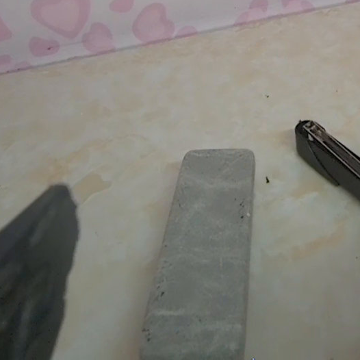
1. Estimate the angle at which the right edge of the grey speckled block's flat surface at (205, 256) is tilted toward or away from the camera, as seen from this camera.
7° toward
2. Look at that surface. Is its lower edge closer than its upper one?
yes
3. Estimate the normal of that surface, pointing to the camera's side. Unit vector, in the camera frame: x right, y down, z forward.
[-0.11, -0.70, -0.71]
